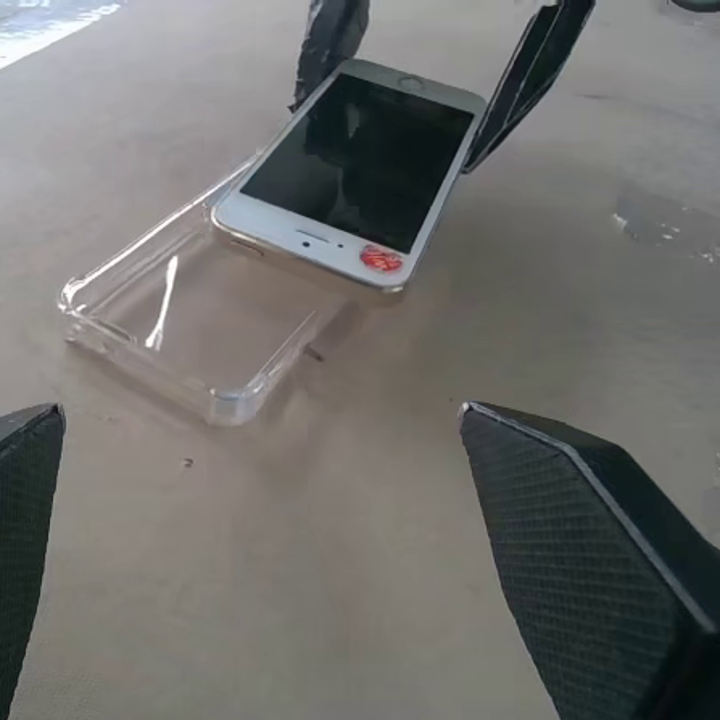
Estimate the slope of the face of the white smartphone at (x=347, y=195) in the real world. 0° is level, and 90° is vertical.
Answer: 6°
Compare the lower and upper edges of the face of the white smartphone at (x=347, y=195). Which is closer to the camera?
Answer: The lower edge
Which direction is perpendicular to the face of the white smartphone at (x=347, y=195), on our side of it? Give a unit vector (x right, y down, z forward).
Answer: x=0.24, y=-0.63, z=-0.74
